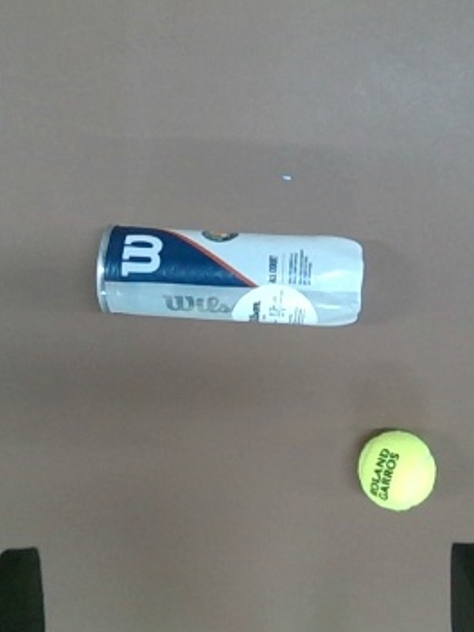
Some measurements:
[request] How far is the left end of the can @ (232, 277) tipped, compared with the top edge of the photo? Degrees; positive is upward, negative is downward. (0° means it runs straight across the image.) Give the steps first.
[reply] Ends: left (97, 270); right (363, 284)
Result: 3
